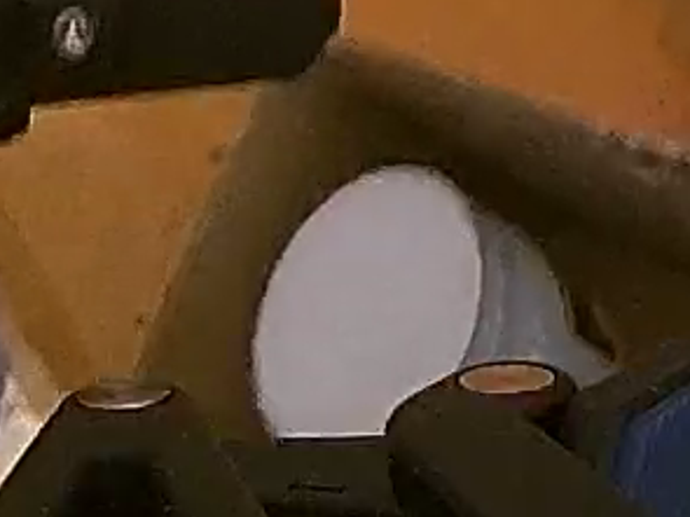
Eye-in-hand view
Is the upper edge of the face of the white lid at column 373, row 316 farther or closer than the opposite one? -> farther
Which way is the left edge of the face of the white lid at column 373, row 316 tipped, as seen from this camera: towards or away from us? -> away
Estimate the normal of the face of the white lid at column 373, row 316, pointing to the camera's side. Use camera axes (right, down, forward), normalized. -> (-0.66, -0.39, -0.64)
